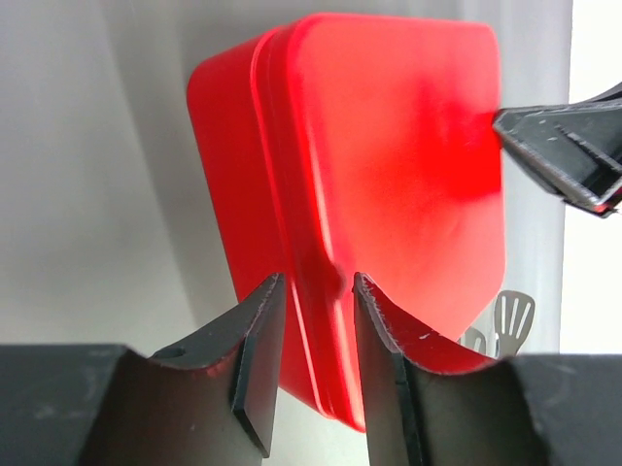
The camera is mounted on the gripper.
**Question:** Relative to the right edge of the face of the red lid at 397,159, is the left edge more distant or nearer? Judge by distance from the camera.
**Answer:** nearer

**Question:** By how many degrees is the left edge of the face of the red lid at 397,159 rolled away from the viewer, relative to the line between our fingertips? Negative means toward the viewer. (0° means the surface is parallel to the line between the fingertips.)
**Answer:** -45

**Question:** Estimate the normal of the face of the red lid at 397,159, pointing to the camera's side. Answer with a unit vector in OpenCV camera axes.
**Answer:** [0.68, 0.06, -0.73]

